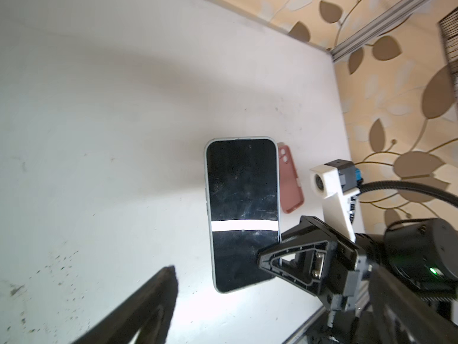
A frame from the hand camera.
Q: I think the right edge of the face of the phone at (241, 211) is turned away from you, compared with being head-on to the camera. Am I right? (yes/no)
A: Yes.
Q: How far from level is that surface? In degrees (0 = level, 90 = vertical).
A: 22°.
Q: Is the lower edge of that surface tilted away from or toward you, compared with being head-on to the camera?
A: Away from me.
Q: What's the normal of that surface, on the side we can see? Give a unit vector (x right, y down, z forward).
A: (0.18, 0.12, -0.98)
